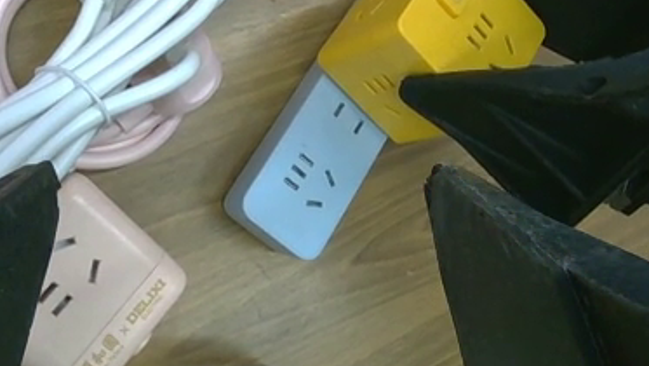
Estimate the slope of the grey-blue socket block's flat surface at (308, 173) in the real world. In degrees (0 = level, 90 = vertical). 1°
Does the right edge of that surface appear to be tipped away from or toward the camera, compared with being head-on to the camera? Away
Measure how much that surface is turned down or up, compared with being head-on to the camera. 2° up
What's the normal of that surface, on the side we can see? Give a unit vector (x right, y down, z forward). [0.49, -0.02, -0.87]
